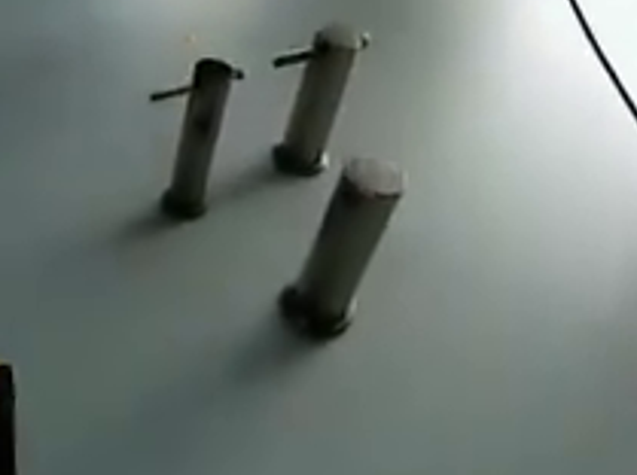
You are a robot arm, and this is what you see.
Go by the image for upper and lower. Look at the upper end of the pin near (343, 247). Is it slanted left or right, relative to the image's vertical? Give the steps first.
Ends: upper (380, 161); lower (305, 332)
Result: Right

